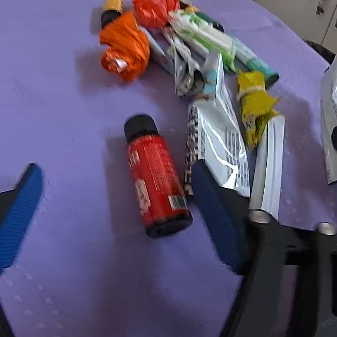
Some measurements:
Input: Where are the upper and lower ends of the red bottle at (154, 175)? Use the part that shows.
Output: (137, 114) and (171, 235)
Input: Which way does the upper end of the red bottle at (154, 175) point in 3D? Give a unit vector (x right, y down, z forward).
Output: x=-0.27, y=-0.82, z=0.51
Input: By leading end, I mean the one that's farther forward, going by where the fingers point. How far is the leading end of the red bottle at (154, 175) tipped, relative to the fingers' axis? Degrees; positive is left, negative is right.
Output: 9
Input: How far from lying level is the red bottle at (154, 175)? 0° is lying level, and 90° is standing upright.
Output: 4 degrees
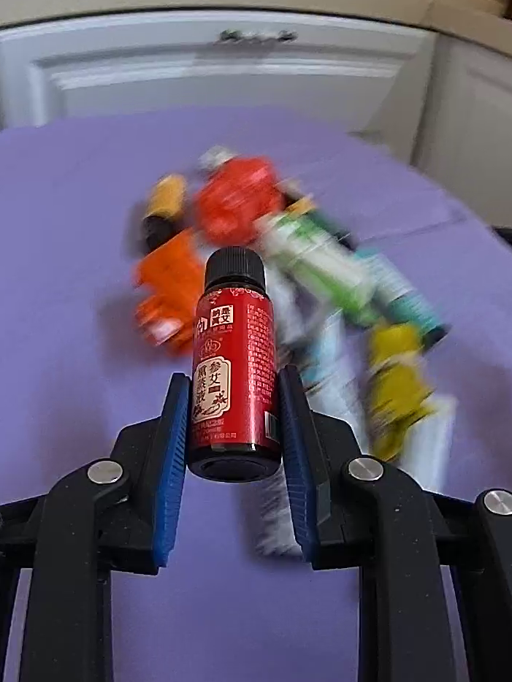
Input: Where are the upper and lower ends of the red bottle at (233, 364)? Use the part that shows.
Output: (233, 247) and (234, 481)
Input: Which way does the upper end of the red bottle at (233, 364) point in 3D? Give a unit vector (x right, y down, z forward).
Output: x=-0.03, y=-0.81, z=0.58
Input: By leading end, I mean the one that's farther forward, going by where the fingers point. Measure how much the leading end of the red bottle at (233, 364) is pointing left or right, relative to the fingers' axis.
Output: 0 degrees
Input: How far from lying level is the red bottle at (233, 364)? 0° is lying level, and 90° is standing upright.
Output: 7 degrees
